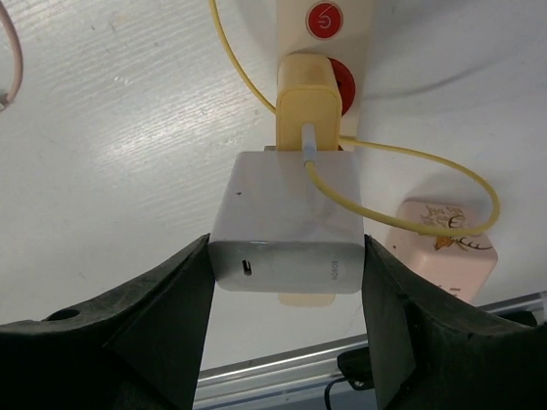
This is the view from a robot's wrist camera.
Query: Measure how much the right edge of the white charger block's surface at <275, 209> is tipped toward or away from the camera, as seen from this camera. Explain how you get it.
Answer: Normal (right, down, forward): (-0.08, -0.77, -0.64)
Result: toward by 7 degrees
